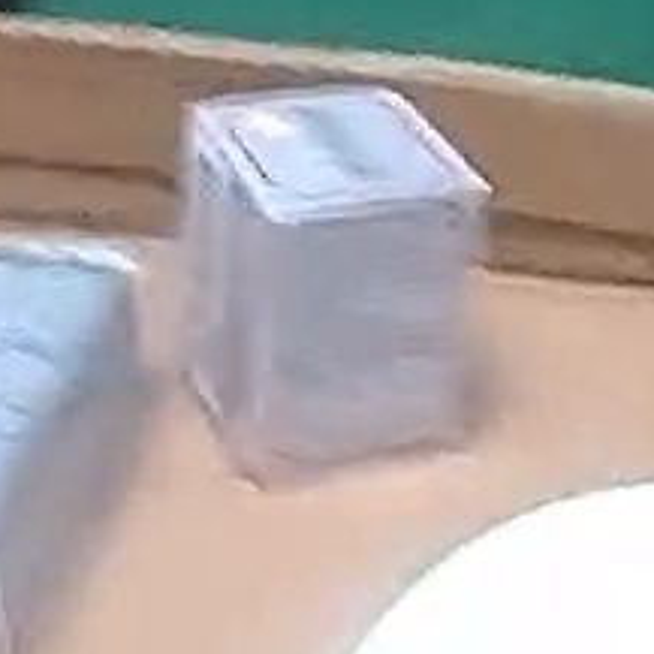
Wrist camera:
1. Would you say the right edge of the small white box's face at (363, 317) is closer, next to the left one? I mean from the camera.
No
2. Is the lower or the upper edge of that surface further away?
Lower
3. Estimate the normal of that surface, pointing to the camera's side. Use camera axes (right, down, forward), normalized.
[0.38, 0.49, -0.78]
